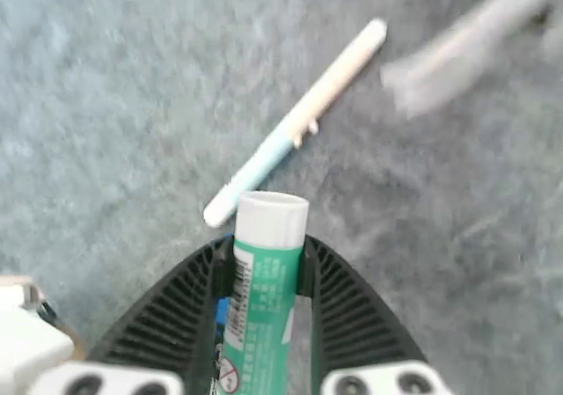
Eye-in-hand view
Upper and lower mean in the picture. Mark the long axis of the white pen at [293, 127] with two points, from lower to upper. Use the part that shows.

[206, 224] and [386, 23]

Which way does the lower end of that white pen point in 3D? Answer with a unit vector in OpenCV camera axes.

(-0.65, 0.75, -0.12)

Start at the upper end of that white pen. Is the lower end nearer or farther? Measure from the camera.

Nearer

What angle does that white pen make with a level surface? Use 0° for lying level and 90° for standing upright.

3°

